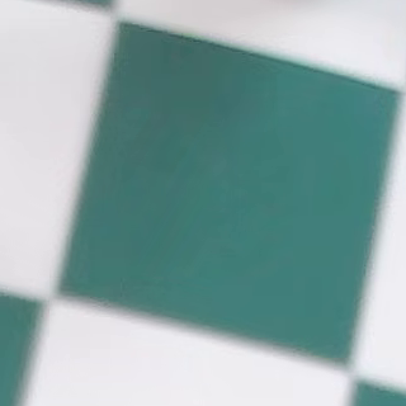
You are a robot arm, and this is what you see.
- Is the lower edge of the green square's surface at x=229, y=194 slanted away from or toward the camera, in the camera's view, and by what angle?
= toward by 10 degrees
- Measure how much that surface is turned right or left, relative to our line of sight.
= right by 4 degrees
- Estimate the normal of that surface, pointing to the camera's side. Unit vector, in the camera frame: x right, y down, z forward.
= (0.06, -0.18, -0.98)
